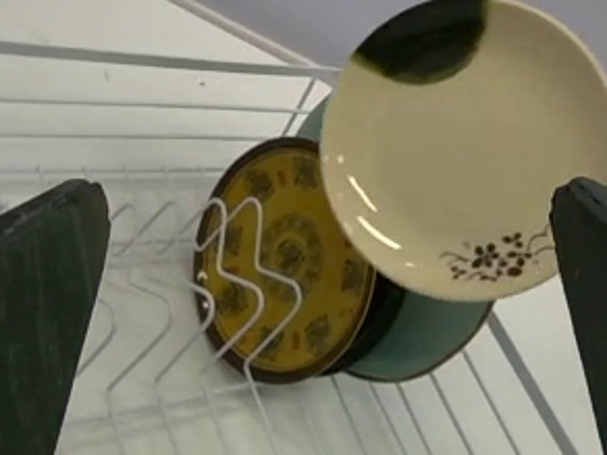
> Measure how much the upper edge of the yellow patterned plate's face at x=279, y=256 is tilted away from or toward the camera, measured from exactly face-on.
5 degrees away.
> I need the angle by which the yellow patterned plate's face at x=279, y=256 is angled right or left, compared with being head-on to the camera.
39 degrees left.
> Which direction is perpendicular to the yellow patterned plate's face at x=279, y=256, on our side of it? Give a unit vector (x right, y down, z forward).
(-0.61, -0.09, -0.79)
